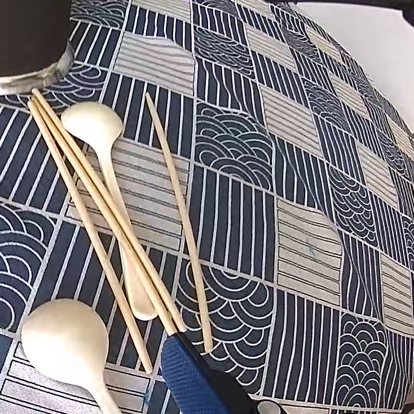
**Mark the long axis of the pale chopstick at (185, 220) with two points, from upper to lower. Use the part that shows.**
(145, 92) and (209, 352)

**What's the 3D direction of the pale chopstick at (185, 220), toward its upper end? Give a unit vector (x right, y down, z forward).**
x=-0.26, y=-0.88, z=0.41

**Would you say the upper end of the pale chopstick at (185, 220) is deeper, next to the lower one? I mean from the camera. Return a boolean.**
True

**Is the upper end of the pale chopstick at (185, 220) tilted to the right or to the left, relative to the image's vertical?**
Left.

